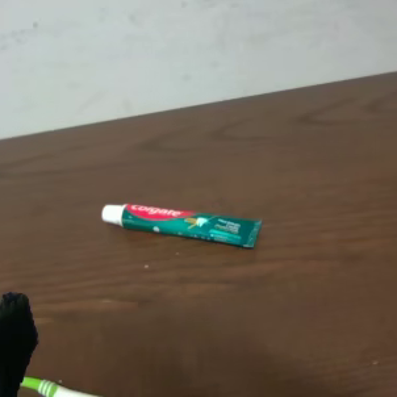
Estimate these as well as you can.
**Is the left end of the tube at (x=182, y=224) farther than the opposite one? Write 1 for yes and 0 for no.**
1

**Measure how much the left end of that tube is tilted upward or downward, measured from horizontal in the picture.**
9° up

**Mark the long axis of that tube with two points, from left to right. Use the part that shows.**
(x=102, y=211) and (x=259, y=235)

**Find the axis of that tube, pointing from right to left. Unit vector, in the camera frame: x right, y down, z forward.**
(-0.94, -0.13, 0.33)

